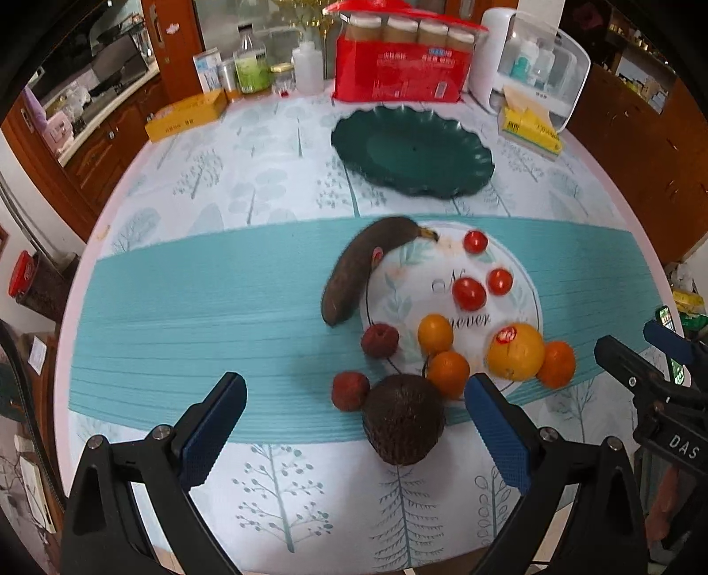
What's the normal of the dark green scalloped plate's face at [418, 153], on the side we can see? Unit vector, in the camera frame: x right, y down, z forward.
[0.00, -0.44, -0.90]

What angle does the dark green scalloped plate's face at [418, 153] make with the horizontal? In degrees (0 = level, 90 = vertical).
2°

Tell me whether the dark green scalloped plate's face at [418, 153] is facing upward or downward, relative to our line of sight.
up

